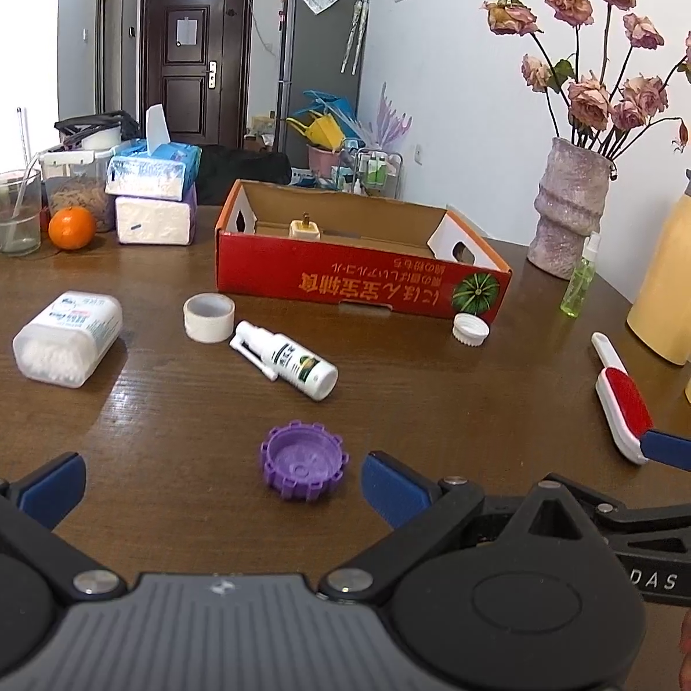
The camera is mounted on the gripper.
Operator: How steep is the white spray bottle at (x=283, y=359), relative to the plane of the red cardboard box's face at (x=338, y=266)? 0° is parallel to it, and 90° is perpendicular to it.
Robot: 44°
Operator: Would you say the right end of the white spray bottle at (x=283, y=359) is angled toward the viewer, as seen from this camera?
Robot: yes
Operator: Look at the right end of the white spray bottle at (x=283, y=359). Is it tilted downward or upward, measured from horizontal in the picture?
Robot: down
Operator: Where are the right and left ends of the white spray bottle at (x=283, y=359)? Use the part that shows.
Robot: (x=332, y=390) and (x=234, y=330)
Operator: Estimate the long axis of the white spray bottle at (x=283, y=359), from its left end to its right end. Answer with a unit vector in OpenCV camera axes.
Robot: x=0.78, y=0.41, z=-0.47
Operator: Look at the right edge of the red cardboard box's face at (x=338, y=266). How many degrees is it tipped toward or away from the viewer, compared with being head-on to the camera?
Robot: away by 6°
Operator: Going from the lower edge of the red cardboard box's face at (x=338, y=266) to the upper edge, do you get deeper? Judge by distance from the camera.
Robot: no
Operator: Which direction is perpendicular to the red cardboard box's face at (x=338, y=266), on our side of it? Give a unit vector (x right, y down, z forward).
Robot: x=0.10, y=0.62, z=-0.78
